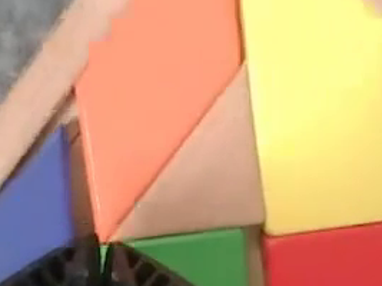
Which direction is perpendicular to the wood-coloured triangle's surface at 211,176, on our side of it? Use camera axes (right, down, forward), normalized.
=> x=-0.04, y=0.13, z=-0.99
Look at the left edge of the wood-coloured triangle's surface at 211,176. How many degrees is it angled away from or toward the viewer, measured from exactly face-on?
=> 0 deg.
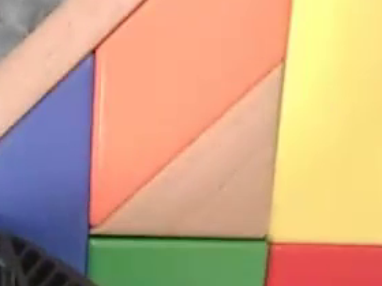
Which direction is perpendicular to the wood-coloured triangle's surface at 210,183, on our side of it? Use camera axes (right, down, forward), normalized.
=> x=0.22, y=0.21, z=-0.95
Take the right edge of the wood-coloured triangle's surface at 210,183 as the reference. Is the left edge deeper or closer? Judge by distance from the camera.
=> Closer.
